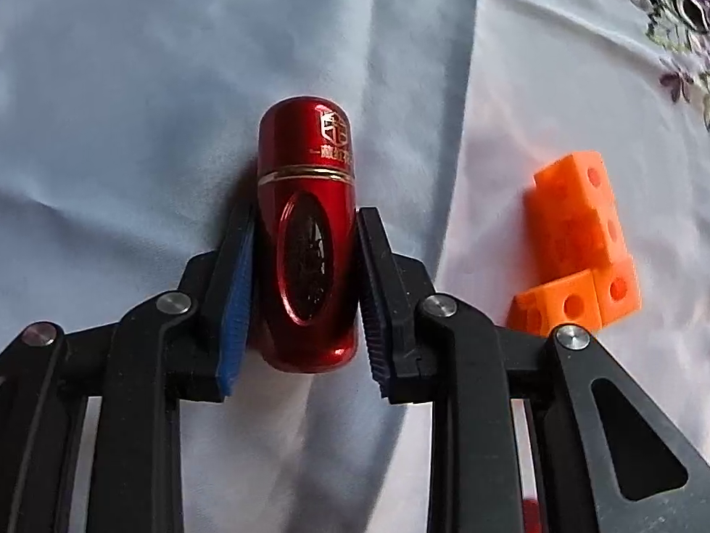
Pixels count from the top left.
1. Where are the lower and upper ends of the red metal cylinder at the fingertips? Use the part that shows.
(309,372) and (306,96)
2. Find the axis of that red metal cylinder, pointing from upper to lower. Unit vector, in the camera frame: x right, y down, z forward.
x=0.03, y=1.00, z=-0.01
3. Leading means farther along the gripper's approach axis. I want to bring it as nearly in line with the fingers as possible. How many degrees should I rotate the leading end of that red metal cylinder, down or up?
Turn it down by 54°.
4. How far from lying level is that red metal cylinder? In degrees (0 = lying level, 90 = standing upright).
6°.
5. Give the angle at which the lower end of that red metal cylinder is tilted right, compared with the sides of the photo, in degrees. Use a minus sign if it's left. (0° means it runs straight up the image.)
1
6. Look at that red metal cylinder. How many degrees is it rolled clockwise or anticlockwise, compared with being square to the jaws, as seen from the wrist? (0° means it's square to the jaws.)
Anticlockwise by 1°.
